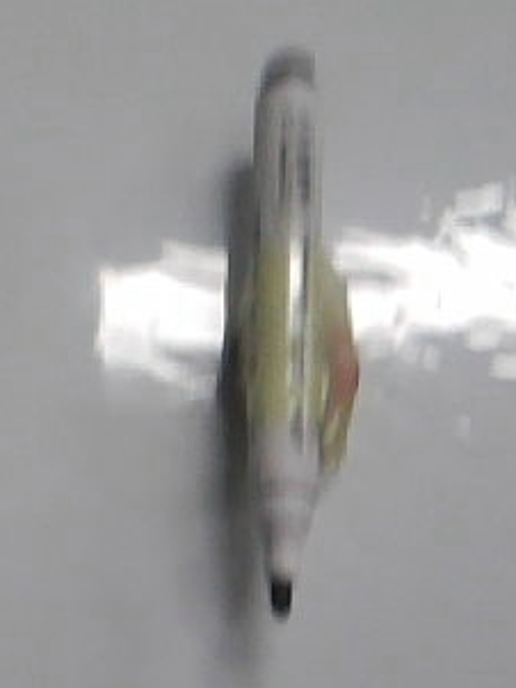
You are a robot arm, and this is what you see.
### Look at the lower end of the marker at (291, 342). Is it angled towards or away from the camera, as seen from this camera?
Towards the camera

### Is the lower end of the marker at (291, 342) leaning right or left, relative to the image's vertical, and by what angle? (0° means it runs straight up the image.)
1° right

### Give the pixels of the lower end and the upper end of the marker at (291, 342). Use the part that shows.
(297, 616) and (286, 51)

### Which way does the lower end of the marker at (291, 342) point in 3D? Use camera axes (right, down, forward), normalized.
x=0.02, y=0.91, z=-0.42

